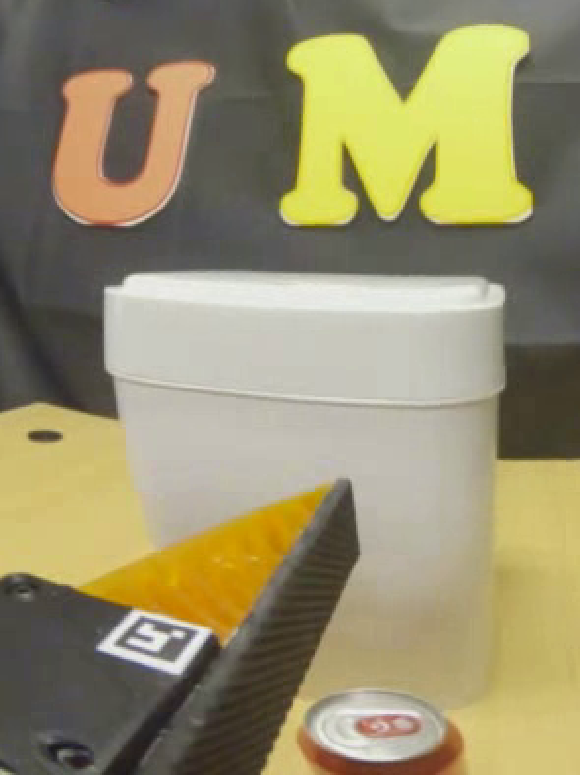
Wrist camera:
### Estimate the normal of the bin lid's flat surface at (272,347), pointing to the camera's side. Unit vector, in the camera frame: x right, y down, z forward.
(-0.28, 0.21, -0.94)

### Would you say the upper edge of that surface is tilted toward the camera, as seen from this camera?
Yes.

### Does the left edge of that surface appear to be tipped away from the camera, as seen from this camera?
Yes.

